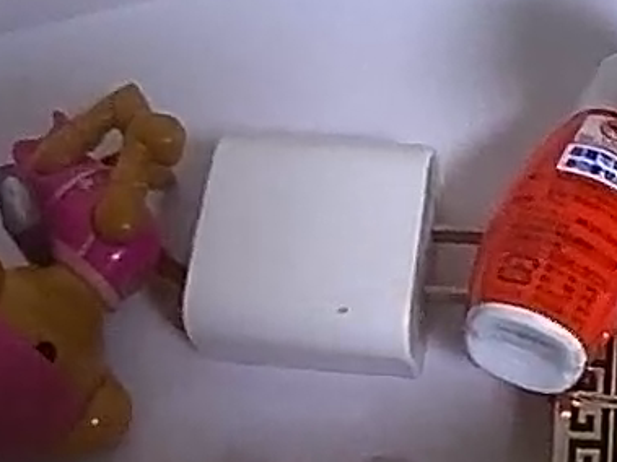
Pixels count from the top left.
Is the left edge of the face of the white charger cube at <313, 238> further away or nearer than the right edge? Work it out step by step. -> Normal (right, down, forward): (-0.19, -0.40, -0.90)
Result: Further away.
